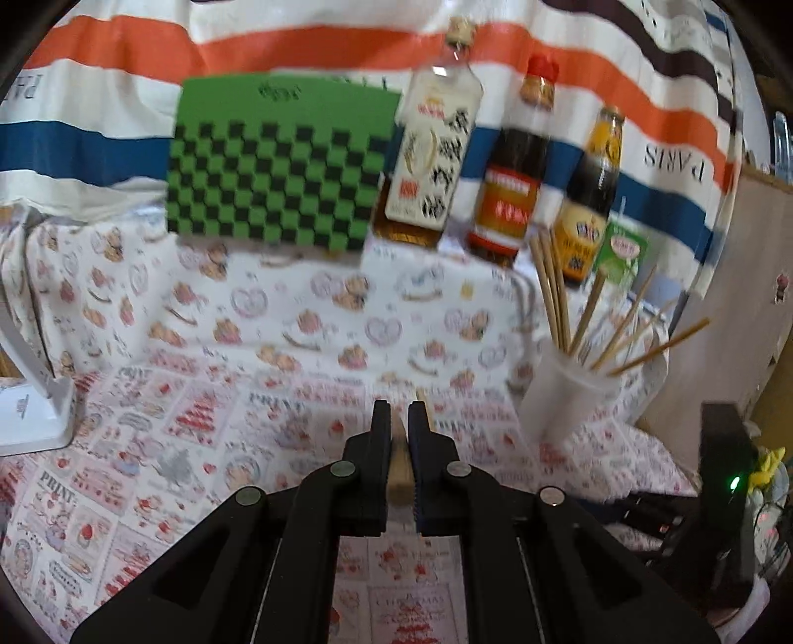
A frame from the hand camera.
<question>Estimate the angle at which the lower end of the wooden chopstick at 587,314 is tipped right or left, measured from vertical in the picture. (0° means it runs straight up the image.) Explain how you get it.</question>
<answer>Ends: lower 570,356; upper 602,271
Result: 21° left</answer>
